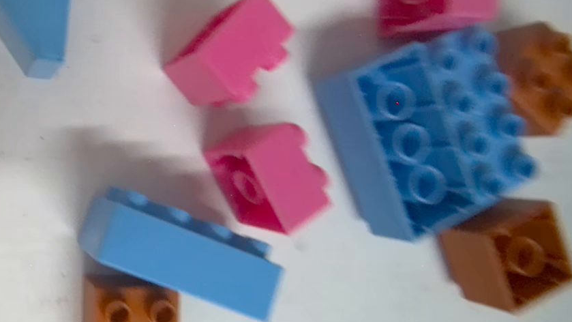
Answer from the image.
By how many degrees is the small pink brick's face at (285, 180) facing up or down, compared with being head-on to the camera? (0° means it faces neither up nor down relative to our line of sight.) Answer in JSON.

{"direction": "down", "degrees": 3}

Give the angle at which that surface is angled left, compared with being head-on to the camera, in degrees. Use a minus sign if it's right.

-34

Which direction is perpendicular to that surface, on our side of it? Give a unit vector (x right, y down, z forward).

[0.56, 0.01, -0.83]

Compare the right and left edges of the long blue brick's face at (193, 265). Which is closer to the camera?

Left.

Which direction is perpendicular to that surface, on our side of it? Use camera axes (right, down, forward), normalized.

[0.56, 0.03, -0.82]

